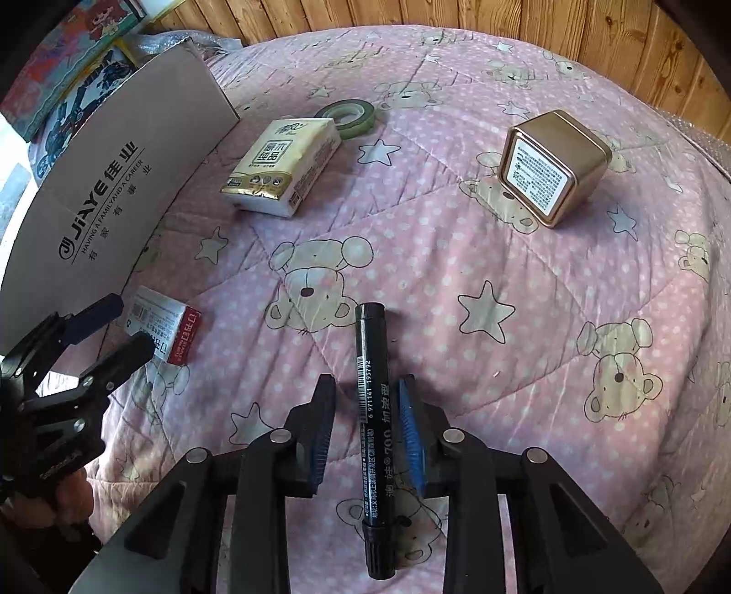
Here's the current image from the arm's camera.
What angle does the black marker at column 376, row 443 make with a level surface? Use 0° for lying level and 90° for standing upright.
0 deg
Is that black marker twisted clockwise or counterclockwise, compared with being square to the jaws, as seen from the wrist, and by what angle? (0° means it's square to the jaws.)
3 deg counterclockwise
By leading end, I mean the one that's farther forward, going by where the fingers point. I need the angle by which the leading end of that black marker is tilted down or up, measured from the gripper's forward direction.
57 deg up
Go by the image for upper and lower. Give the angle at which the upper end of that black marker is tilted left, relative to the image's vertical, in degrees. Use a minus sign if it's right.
2
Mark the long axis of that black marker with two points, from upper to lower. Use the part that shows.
column 370, row 302 and column 380, row 580
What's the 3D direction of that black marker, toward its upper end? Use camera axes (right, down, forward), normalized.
[-0.04, -0.94, 0.35]
